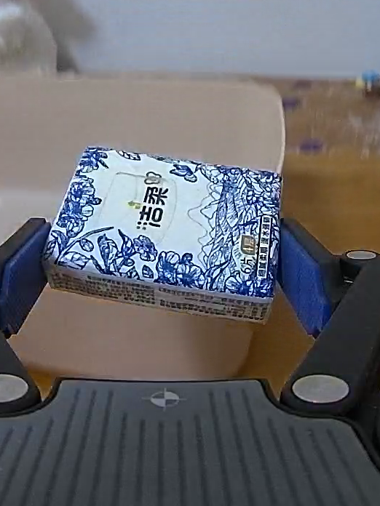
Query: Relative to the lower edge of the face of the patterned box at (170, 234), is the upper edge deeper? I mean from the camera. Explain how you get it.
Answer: Normal (right, down, forward): (0.03, -0.50, -0.87)
Result: yes
